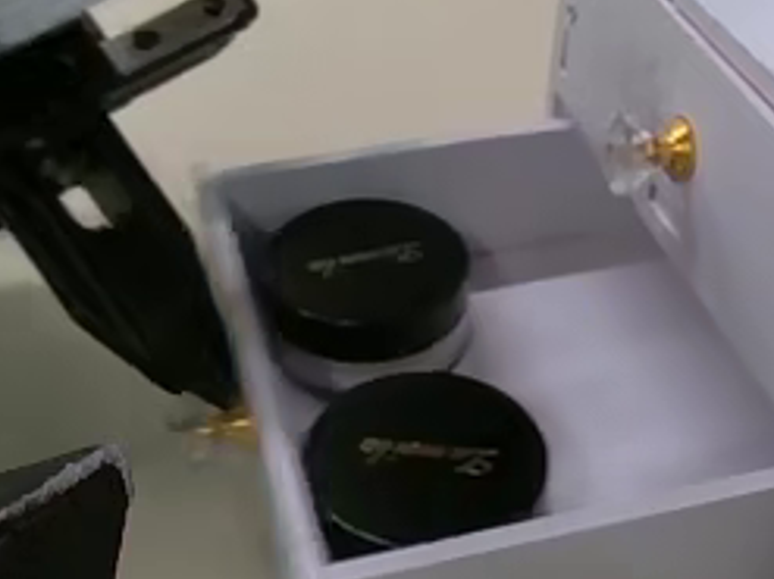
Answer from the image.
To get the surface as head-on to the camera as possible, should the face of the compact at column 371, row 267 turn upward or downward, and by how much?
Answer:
Turn it 46 degrees downward
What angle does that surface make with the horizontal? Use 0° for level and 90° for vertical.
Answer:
7 degrees
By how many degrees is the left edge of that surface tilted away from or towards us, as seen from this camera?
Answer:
2 degrees towards us
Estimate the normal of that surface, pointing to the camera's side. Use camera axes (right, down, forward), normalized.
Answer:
[0.03, -0.70, -0.71]
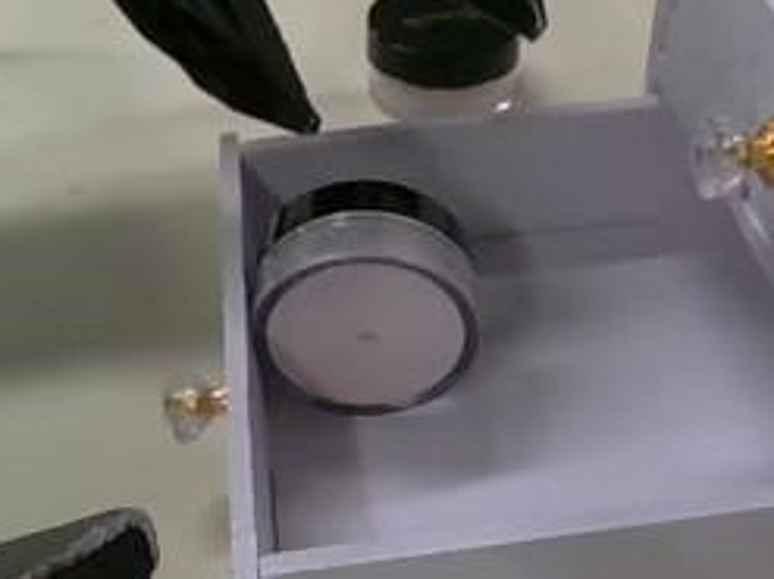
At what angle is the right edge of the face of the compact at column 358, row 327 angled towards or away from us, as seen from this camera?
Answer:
1 degree away from us
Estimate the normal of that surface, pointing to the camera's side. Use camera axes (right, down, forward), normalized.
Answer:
[0.02, 0.69, -0.72]
